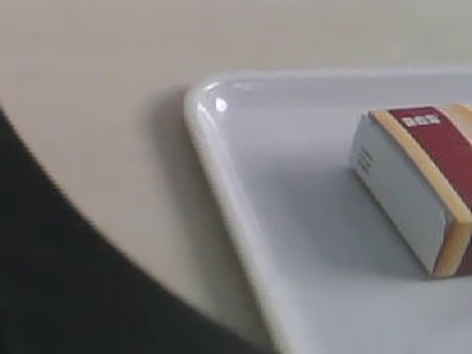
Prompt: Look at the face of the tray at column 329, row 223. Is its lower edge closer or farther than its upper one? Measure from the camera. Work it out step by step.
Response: Normal (right, down, forward): (0.16, -0.70, -0.70)
Result: closer

